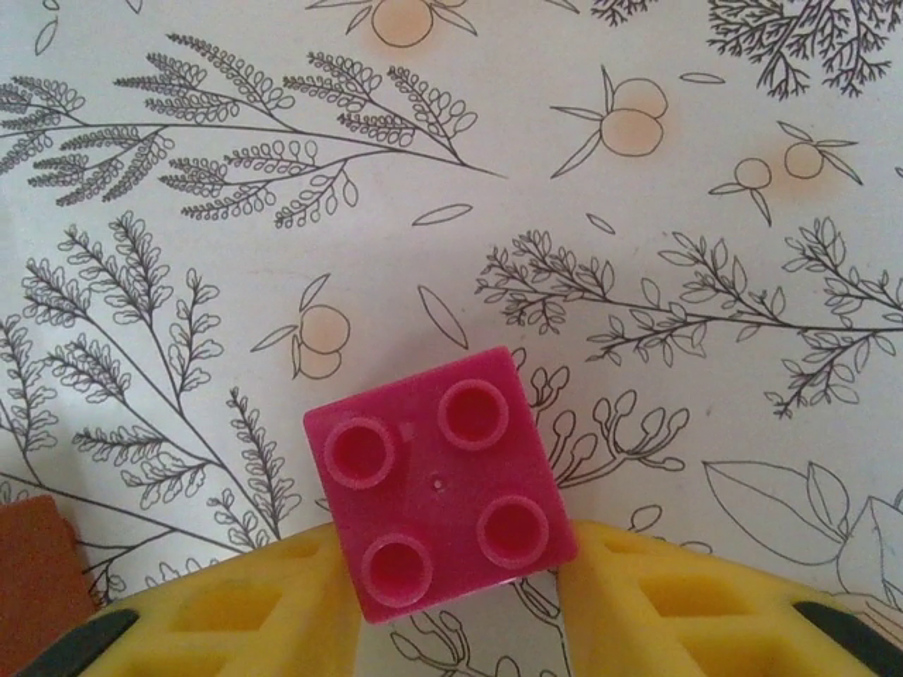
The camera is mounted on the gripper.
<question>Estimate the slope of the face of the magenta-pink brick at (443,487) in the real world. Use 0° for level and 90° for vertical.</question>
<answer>4°</answer>
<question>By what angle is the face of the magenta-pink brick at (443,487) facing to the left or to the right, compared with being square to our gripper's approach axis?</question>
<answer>left by 1°</answer>
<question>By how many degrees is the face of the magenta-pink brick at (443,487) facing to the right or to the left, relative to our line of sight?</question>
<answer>left by 2°</answer>
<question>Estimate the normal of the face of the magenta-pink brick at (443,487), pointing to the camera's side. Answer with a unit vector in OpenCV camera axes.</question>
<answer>(-0.02, -0.05, -1.00)</answer>
